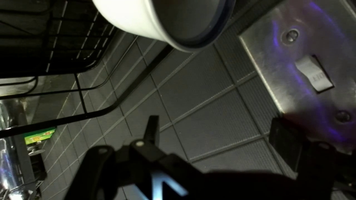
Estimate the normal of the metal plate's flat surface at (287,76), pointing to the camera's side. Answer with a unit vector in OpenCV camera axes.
(-0.70, 0.17, -0.70)

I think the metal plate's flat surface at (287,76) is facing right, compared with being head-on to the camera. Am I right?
nope

